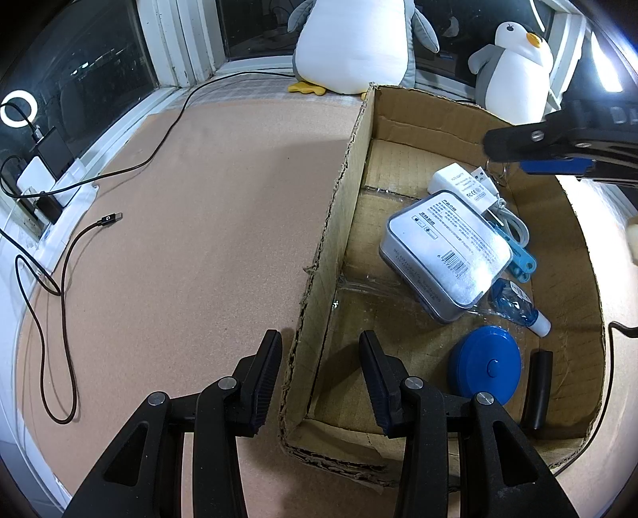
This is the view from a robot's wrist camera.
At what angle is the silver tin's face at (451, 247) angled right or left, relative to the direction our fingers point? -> 3 degrees left
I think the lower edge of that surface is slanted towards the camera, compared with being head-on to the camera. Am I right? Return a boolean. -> True
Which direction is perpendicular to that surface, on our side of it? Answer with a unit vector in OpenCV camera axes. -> x=-0.03, y=-0.54, z=-0.84
